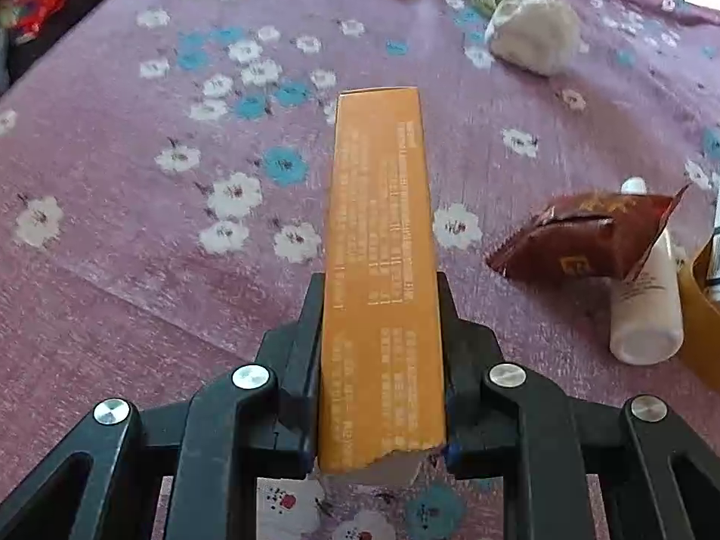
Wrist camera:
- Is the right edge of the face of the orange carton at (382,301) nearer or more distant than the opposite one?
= Nearer
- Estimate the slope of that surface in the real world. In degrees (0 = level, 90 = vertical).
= 20 degrees
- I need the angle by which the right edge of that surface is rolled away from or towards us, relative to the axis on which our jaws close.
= Towards us by 11 degrees
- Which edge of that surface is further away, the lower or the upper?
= The upper edge
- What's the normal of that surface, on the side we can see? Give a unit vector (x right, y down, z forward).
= [-0.21, -0.49, -0.84]
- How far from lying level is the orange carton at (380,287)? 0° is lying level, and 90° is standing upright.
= 4 degrees
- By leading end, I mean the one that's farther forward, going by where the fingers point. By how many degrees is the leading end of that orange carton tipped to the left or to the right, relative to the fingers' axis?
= To the left by 2 degrees
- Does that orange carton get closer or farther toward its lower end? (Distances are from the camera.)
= Closer
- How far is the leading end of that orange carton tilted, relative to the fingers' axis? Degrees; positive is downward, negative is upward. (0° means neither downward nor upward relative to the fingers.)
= -32
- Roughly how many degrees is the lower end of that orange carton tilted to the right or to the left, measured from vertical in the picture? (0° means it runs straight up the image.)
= To the right by 2 degrees
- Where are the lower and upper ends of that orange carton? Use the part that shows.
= (387,483) and (372,89)
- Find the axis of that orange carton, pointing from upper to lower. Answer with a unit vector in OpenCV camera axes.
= [0.01, 0.86, -0.50]
